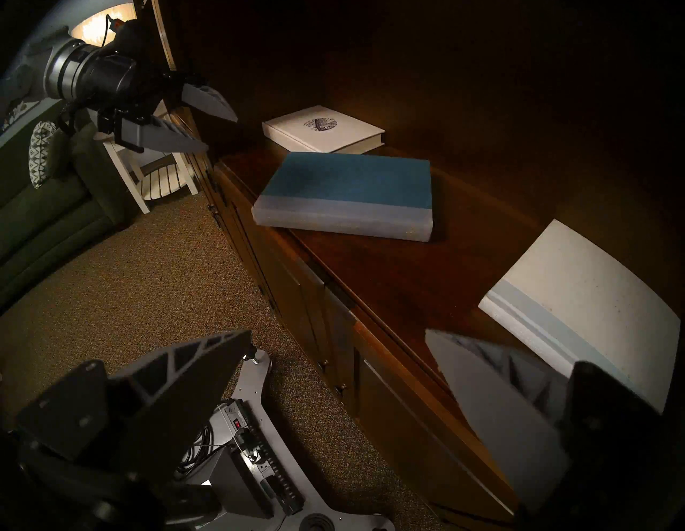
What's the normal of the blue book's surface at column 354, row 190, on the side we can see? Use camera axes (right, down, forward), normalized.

[-0.05, -0.62, -0.78]

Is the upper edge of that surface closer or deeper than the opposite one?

deeper

